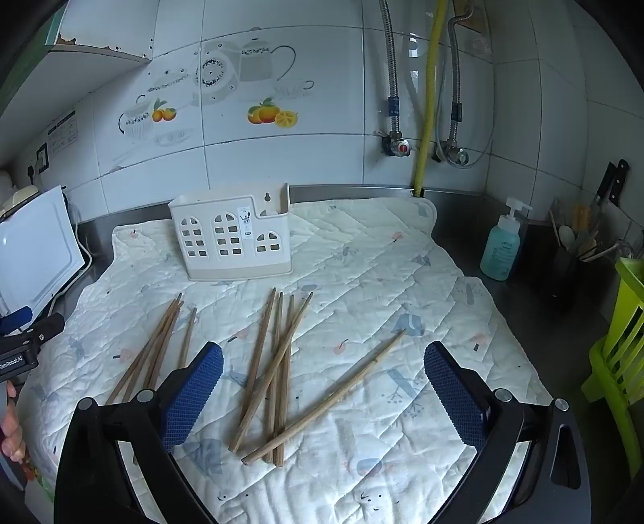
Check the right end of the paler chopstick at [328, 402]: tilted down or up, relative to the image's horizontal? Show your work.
Ends: right [405, 330]; left [244, 463]
Result: up

